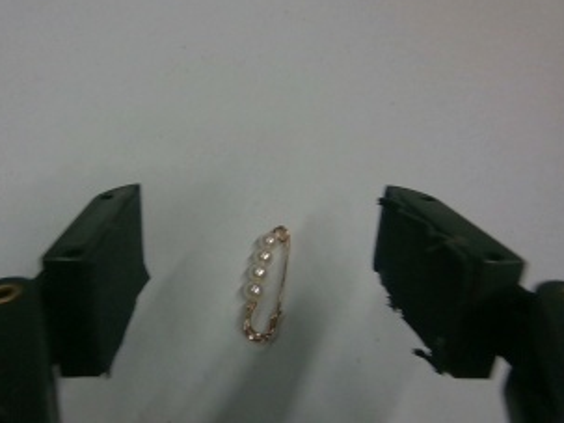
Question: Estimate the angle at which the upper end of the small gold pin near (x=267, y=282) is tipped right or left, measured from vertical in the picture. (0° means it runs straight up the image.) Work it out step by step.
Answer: Ends: upper (x=277, y=225); lower (x=257, y=342)
Result: 10° right.

